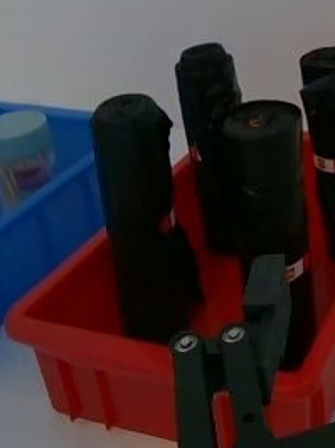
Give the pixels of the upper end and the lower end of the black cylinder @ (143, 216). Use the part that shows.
(122, 95) and (166, 342)
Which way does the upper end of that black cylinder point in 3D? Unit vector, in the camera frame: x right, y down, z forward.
x=-0.15, y=-0.80, z=-0.59
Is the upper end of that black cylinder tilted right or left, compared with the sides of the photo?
Left
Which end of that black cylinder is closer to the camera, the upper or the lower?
Upper
